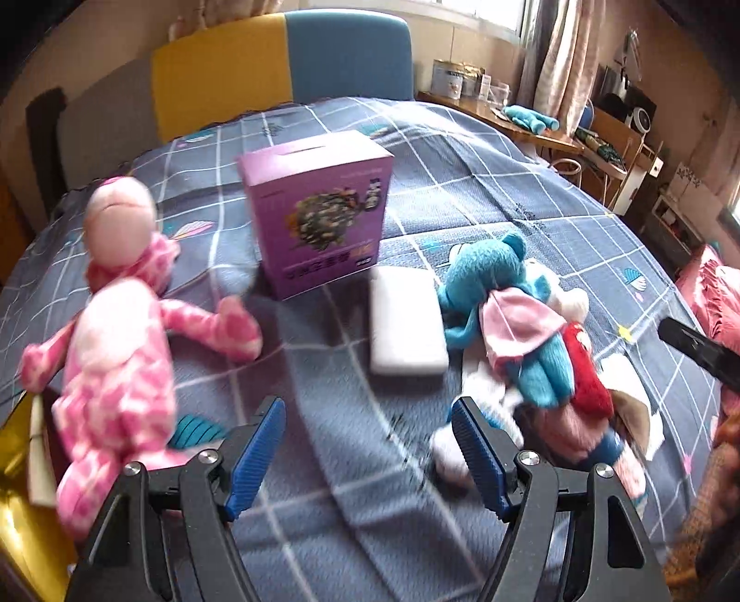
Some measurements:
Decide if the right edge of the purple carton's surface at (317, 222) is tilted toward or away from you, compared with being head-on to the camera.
away
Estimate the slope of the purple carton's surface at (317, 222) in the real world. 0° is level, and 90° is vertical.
90°
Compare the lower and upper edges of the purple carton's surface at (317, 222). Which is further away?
lower
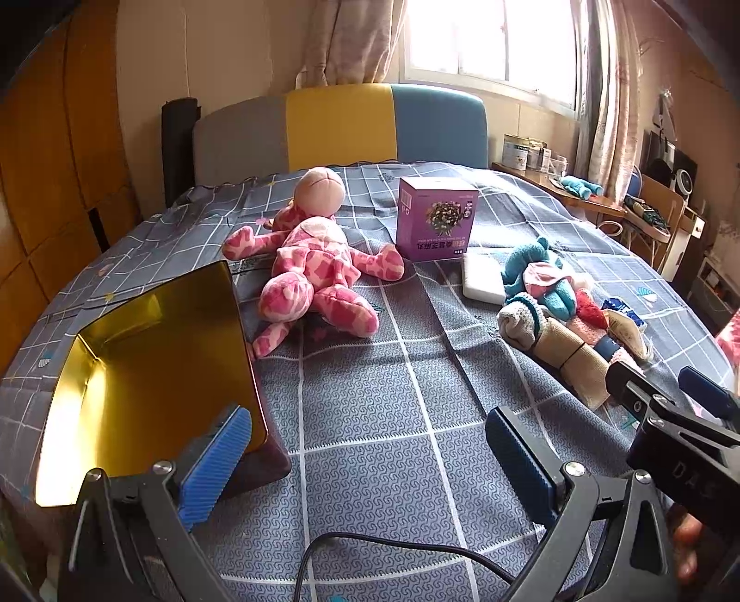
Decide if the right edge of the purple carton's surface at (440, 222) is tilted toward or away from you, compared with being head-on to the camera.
away
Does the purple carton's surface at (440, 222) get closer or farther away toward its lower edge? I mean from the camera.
farther away
